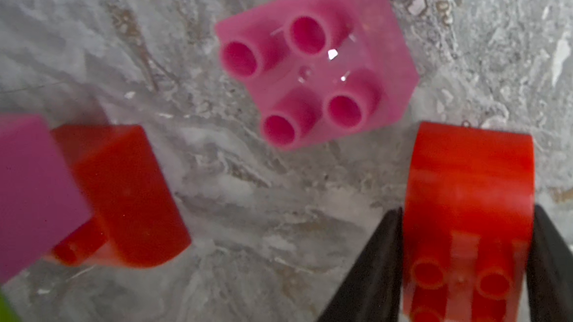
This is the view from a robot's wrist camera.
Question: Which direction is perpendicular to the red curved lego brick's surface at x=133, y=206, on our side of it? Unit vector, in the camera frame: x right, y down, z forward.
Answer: [0.81, 0.09, -0.58]

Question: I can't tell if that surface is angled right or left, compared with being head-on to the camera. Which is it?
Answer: Right.

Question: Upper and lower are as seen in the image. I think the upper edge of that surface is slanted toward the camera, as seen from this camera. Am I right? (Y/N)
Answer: Y

